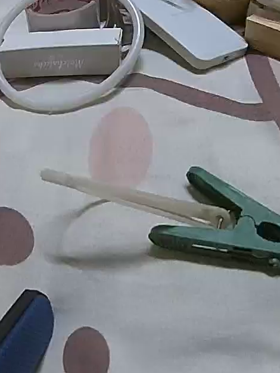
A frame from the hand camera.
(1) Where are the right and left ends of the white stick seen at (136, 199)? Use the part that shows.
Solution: (232, 223) and (40, 174)
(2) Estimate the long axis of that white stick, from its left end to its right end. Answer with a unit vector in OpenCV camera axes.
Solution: [0.92, 0.22, -0.32]
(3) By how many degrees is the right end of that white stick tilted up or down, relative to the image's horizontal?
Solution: down by 14 degrees
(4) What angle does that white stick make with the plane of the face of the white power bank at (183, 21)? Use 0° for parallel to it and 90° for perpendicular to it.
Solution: 15 degrees
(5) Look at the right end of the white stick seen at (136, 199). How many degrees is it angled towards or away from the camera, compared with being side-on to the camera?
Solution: towards by 20 degrees
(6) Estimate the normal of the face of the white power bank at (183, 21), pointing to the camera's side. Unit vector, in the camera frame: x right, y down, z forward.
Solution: [0.10, -0.52, -0.85]
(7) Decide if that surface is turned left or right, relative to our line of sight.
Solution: right
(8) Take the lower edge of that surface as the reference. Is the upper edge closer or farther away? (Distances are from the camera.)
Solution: farther away
